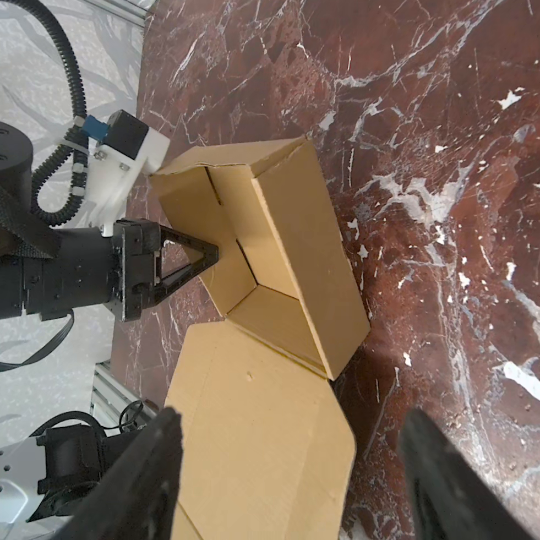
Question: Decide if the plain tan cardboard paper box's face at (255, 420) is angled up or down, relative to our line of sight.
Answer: Up.

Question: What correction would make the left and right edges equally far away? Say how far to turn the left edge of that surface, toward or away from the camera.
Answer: Turn it toward the camera by 46°.

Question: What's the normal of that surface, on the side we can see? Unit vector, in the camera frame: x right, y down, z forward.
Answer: [-0.68, -0.37, -0.63]

